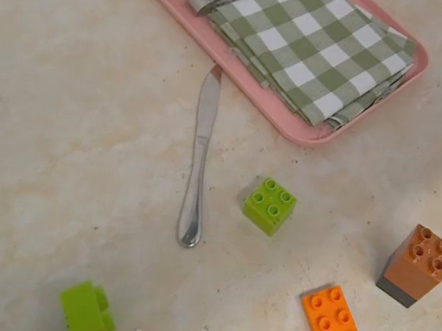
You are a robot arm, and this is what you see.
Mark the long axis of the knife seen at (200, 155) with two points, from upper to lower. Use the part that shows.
(214, 65) and (185, 247)

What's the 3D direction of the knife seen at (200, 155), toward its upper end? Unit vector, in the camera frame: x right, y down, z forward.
x=0.11, y=-0.84, z=0.53

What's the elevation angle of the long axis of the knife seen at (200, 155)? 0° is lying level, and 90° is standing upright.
0 deg

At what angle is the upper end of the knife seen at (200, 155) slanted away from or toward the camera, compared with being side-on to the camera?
away from the camera by 34 deg

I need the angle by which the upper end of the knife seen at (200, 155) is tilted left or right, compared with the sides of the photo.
right by 9 deg

